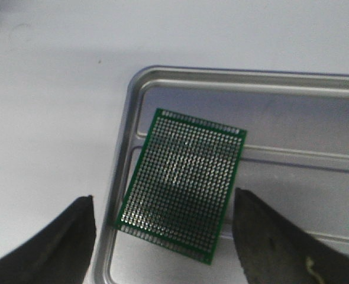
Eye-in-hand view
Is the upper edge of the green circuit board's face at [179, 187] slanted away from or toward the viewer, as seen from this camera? away
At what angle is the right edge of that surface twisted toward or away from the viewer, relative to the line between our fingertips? 7° toward
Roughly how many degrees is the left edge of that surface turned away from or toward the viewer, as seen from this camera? 5° away
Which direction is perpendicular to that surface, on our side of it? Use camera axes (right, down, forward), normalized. x=-0.10, y=-0.30, z=-0.95
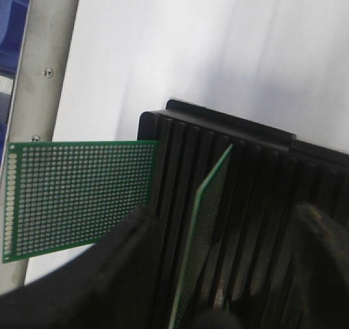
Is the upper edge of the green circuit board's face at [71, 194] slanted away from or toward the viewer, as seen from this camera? toward
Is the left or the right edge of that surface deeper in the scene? right
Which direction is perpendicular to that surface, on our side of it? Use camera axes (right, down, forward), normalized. x=0.57, y=0.32, z=-0.76
